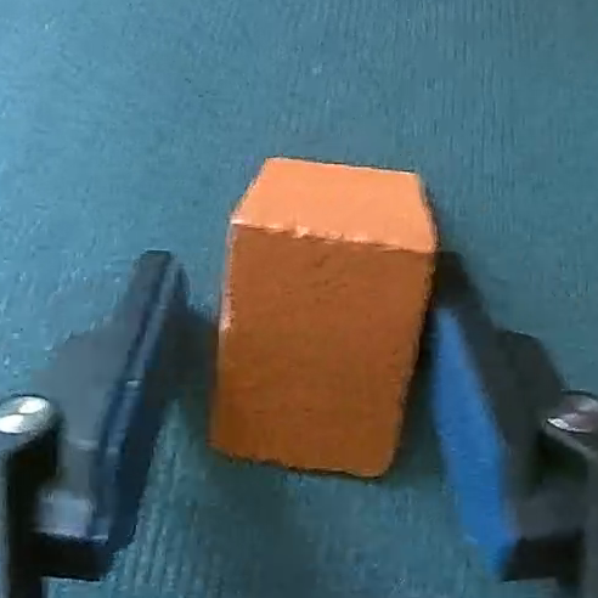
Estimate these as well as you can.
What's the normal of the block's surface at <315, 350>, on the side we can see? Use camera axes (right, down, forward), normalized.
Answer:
x=-0.09, y=0.33, z=-0.94
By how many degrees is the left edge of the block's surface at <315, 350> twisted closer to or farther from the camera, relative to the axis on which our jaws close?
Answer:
6 deg farther from the camera
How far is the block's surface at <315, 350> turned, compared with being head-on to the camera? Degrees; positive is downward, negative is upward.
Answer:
24
